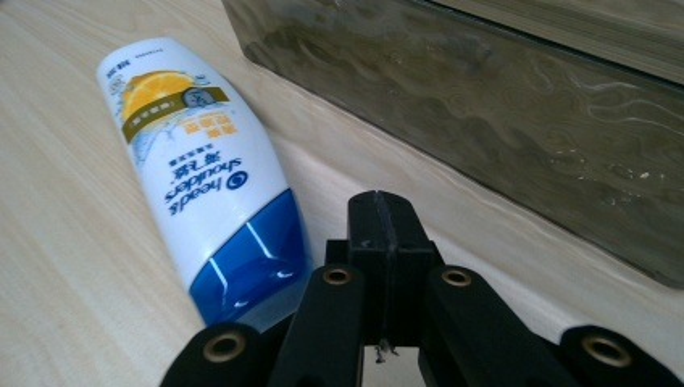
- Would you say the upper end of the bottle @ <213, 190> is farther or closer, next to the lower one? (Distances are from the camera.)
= Farther.
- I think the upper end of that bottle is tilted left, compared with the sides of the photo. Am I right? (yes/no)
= Yes.
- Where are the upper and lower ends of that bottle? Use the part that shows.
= <143, 41> and <275, 323>
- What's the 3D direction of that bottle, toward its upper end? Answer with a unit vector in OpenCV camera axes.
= [-0.51, -0.74, 0.43]
